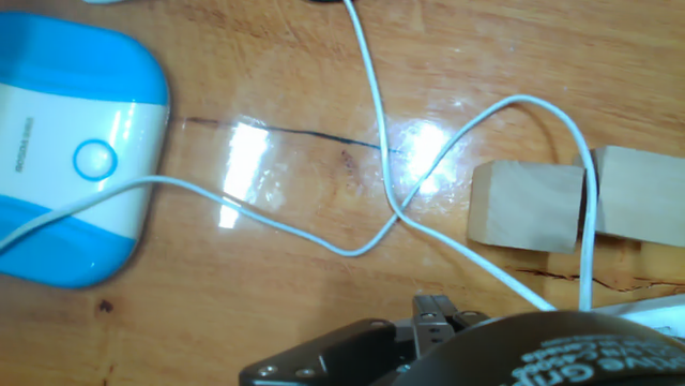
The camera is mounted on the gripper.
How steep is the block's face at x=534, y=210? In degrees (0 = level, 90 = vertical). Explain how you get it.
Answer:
Normal (right, down, forward): (-0.07, -0.05, -1.00)
Up: (-0.08, -0.05, -1.00)
Result: 1 degree.
